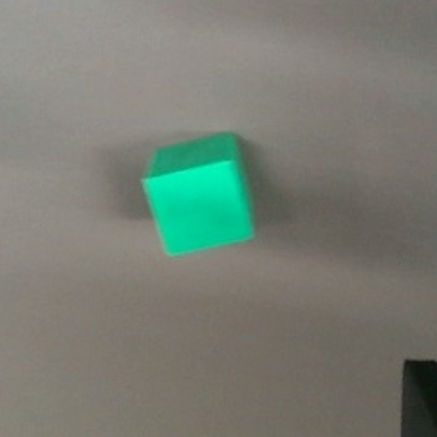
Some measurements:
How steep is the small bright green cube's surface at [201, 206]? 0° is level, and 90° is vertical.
3 degrees
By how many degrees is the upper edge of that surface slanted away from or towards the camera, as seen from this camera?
towards by 28 degrees
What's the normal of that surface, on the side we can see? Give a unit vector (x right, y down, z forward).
[-0.04, 0.48, -0.88]
